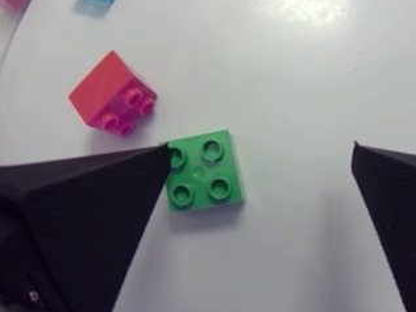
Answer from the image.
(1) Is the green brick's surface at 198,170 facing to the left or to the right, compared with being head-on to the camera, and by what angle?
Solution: to the left by 11 degrees
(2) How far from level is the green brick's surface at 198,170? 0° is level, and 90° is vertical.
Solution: 2 degrees
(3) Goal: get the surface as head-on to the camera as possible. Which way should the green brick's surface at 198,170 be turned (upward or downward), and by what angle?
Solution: 0 degrees
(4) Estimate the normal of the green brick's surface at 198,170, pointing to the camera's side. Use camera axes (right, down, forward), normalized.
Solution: x=-0.16, y=-0.05, z=-0.99
